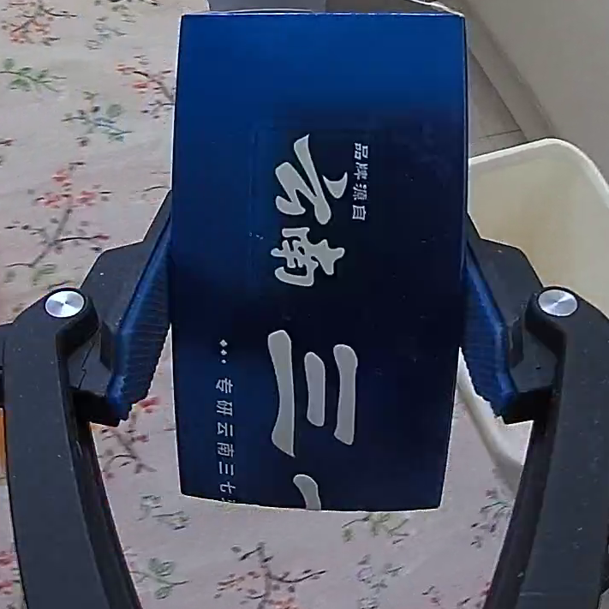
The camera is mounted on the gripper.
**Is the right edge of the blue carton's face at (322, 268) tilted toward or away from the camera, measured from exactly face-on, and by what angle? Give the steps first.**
Normal (right, down, forward): [-0.12, 0.21, -0.97]
Result: Toward the camera by 5 degrees.

